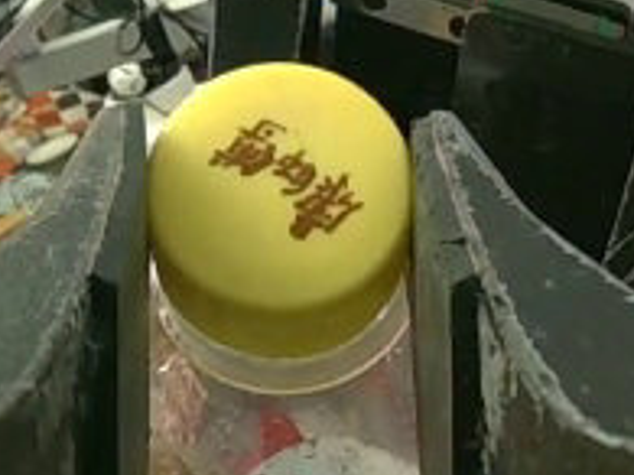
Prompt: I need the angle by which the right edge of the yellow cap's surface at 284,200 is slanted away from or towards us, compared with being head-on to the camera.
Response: 1 degree towards

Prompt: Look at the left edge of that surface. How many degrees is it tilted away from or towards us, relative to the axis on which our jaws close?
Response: 0 degrees

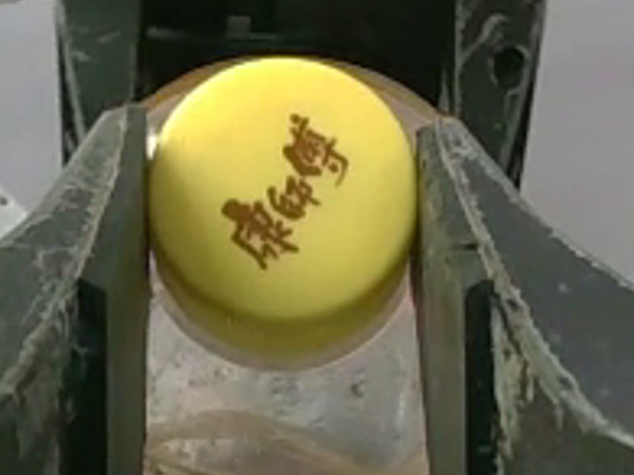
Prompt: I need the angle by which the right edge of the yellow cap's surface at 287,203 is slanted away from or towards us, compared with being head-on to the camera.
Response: 2 degrees away

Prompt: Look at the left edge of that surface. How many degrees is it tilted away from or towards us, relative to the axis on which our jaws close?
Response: 2 degrees towards

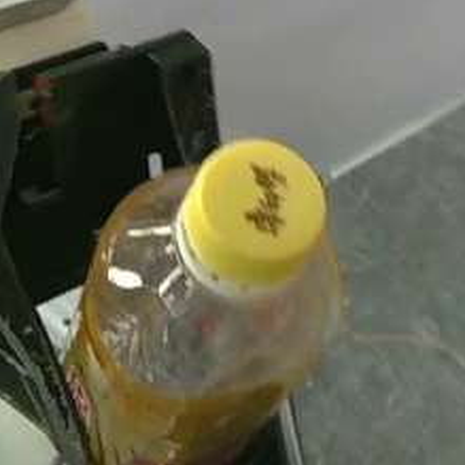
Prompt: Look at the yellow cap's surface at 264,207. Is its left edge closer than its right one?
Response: yes

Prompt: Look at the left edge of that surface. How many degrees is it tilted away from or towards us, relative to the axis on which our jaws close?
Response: 11 degrees towards

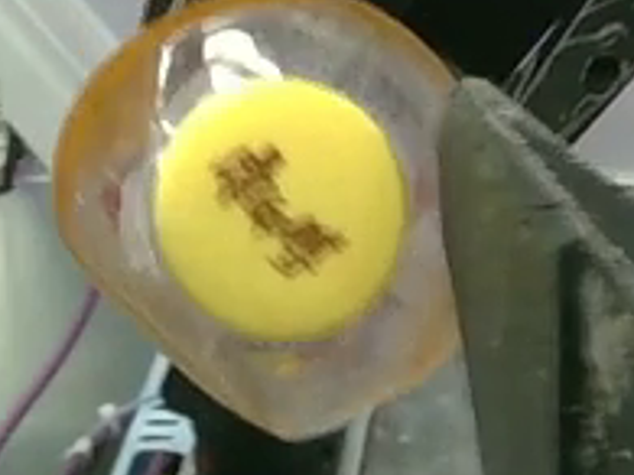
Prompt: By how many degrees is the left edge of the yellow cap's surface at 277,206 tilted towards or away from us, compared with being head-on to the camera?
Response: 6 degrees away

